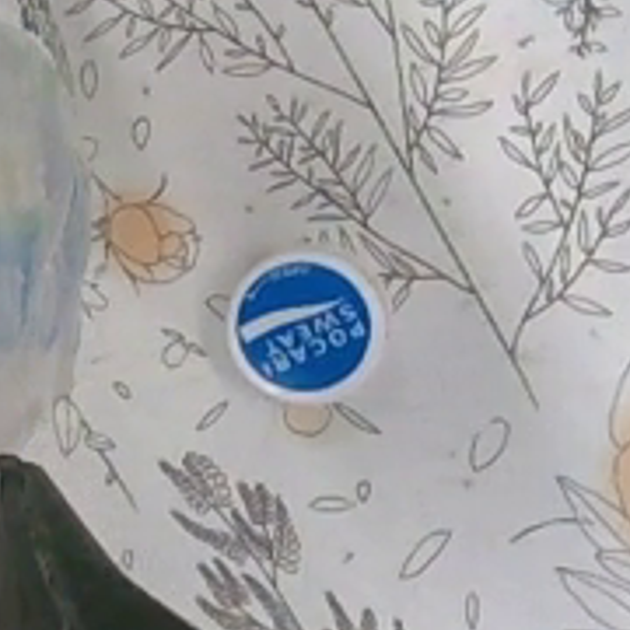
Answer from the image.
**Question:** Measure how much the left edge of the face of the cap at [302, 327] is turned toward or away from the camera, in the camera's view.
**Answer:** away by 6 degrees

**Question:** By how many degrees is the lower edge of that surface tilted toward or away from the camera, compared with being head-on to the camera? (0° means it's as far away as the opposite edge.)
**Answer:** away by 6 degrees

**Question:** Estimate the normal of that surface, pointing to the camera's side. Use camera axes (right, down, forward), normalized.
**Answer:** [-0.09, 0.09, -0.99]

